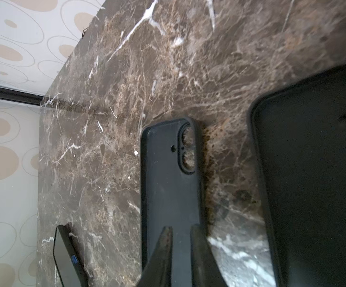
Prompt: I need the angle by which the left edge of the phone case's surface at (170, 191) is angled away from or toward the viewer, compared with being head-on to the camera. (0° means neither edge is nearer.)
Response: 45 degrees away.

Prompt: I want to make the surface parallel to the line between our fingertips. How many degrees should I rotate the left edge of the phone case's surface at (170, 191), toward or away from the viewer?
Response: Turn it 41 degrees toward the viewer.

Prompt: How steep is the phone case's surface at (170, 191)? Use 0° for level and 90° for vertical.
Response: 0 degrees.

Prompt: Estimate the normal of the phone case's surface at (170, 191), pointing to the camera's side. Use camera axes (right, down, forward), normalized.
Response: x=-0.69, y=-0.04, z=-0.72

